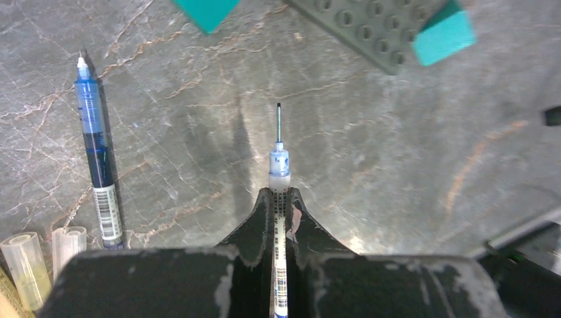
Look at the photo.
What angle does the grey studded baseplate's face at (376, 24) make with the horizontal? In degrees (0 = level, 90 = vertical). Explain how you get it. Normal (right, down, forward): [0.34, 0.25, -0.91]
Up: [0.36, 0.24, -0.90]
Result: 1°
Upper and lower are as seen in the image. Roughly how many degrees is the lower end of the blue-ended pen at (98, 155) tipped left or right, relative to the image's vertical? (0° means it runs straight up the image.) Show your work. Ends: lower (115, 250); upper (80, 54)
Result: 10° right
